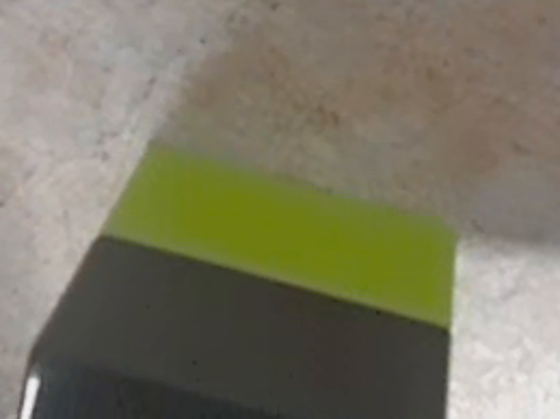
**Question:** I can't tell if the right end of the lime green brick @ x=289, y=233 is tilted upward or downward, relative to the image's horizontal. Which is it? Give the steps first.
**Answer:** Ends: right x=459, y=283; left x=117, y=183
Result: Down

